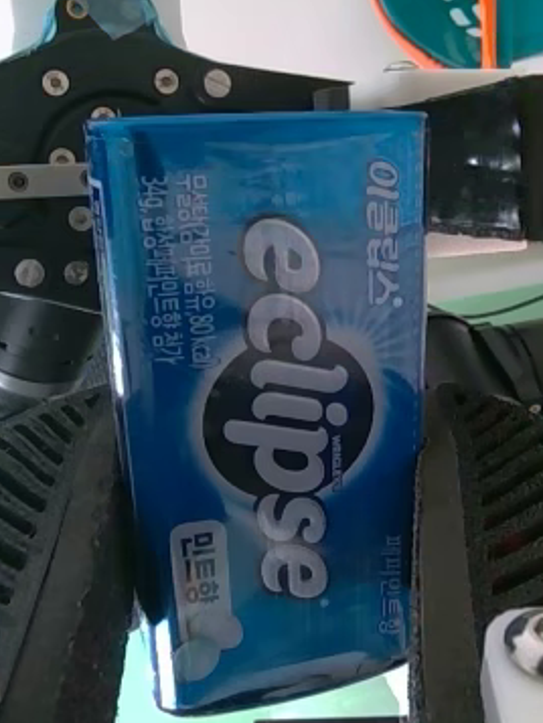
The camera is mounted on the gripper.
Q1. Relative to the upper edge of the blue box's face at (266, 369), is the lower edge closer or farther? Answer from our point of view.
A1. farther

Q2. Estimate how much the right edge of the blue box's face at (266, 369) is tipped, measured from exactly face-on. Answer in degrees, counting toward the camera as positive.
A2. -6

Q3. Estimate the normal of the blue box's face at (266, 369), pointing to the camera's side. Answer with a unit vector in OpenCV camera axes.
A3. x=0.10, y=0.23, z=-0.97

